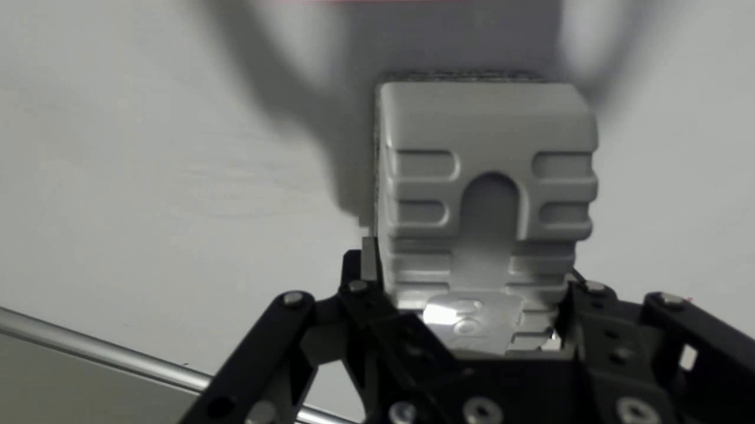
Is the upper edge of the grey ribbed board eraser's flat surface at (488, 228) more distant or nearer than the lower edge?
nearer

